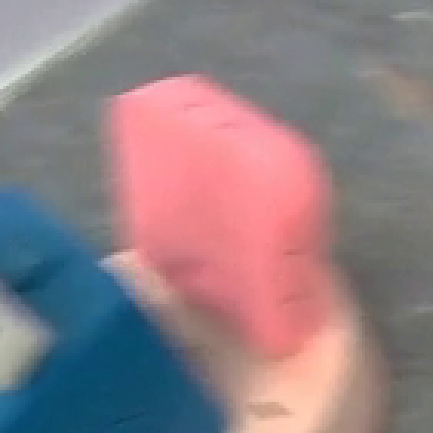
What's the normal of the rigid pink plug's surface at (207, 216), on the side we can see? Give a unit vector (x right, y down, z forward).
x=-0.79, y=0.31, z=-0.53

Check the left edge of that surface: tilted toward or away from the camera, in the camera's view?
Away

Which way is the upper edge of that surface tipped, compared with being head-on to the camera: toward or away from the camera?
Toward

